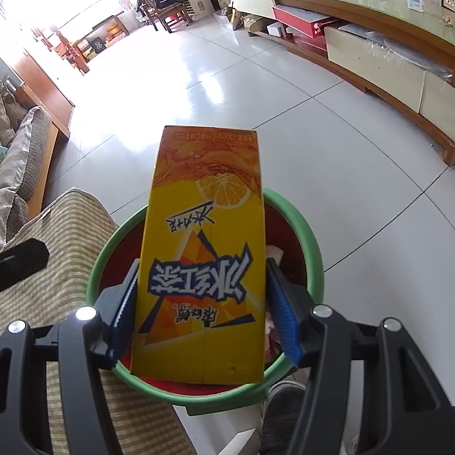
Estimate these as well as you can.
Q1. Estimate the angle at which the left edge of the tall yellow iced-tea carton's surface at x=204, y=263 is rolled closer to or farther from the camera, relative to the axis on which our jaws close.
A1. 2° closer.

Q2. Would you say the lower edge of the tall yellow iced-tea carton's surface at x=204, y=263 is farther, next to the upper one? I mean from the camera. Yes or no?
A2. No.

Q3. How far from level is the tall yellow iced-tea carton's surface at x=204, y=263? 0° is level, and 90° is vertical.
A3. 26°.

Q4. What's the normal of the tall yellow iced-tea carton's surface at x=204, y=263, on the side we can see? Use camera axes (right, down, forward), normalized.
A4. x=0.12, y=-0.36, z=-0.93

